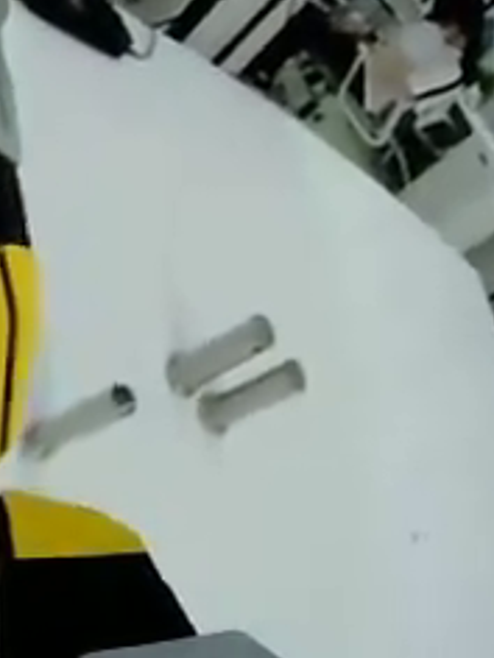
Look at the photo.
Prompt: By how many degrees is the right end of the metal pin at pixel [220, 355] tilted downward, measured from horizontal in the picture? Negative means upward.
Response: -28

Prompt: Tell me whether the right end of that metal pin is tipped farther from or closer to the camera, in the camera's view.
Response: Closer

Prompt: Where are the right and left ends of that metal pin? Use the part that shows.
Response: [271, 327] and [168, 382]

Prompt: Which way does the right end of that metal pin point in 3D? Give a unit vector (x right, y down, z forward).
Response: (0.75, -0.41, -0.53)

